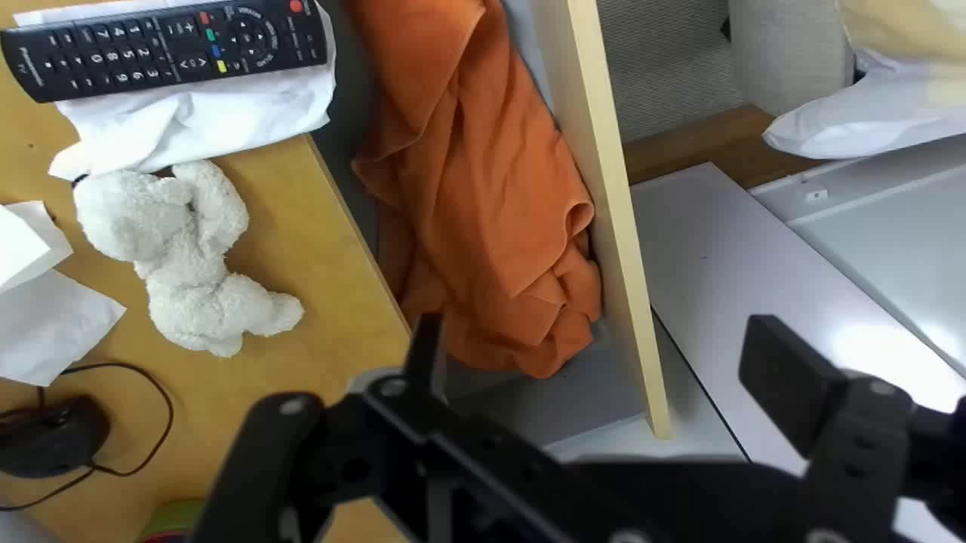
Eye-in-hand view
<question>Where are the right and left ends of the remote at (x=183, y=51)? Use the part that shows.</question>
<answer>(x=326, y=40) and (x=8, y=65)</answer>
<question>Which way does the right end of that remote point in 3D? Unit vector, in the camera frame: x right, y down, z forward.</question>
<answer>(0.99, -0.13, 0.10)</answer>
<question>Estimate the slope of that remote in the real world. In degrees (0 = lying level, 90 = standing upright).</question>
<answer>0 degrees</answer>
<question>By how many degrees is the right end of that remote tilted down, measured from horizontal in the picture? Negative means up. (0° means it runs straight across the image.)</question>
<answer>-5</answer>
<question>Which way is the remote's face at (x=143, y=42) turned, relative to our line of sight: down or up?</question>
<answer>down</answer>
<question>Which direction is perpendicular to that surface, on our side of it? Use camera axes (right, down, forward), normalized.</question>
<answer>(0.15, 0.53, -0.84)</answer>
